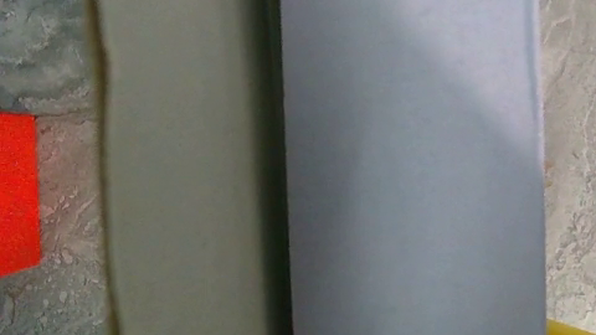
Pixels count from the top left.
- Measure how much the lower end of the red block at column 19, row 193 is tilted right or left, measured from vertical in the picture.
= 1 degree right
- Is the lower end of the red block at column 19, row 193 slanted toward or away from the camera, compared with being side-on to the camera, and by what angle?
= 4 degrees away
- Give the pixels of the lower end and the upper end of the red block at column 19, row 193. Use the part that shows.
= column 21, row 272 and column 17, row 115
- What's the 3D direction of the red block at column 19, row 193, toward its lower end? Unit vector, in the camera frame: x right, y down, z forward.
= x=0.01, y=1.00, z=0.04
